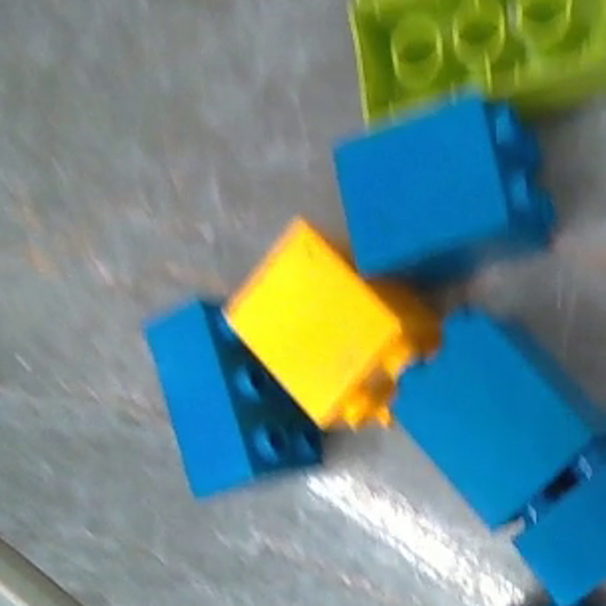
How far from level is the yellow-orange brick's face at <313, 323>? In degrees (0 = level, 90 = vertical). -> 0 deg.
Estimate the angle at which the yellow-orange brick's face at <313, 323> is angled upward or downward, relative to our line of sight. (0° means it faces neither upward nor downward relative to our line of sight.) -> 6 deg up.
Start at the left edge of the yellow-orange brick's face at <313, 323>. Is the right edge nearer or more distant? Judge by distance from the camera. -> Nearer.
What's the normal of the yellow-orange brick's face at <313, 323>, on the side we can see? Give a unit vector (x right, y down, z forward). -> [-0.55, -0.11, -0.83]
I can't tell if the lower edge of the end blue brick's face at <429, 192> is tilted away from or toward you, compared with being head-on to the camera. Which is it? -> Toward.
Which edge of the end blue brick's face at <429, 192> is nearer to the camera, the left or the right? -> Right.
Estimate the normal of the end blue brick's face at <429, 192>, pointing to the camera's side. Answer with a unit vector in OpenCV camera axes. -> [-0.55, -0.11, -0.83]
